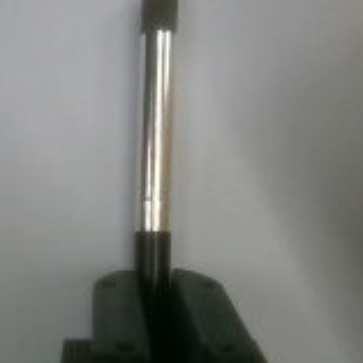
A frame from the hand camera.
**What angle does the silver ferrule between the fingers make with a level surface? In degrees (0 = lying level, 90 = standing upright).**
0 degrees

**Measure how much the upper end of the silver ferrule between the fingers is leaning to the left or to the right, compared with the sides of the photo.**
1 degree to the right

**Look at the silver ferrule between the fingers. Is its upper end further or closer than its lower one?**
further

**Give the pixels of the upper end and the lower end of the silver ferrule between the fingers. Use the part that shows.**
(158,31) and (154,230)

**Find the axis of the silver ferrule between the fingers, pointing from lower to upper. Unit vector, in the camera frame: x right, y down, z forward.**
[0.01, -0.99, 0.14]

